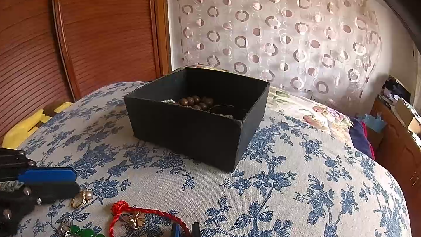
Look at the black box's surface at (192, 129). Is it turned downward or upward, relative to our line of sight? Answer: downward
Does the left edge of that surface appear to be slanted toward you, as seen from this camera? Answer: no
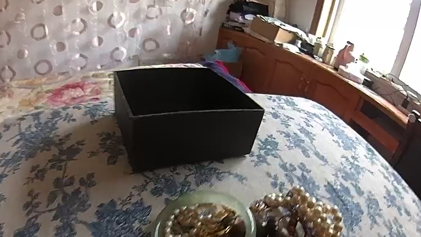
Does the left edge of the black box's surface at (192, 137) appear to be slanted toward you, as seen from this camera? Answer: yes
